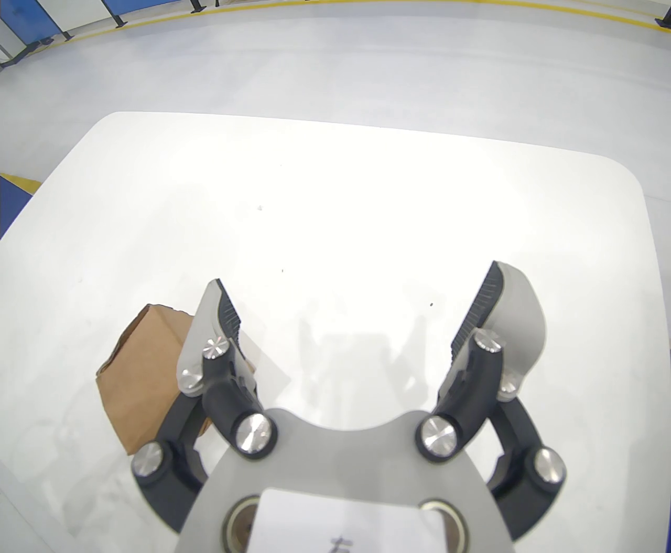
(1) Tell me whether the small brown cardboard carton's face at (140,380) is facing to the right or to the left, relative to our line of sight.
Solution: left
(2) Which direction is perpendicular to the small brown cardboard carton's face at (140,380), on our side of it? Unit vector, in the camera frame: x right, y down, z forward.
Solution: (-0.15, -0.30, -0.94)
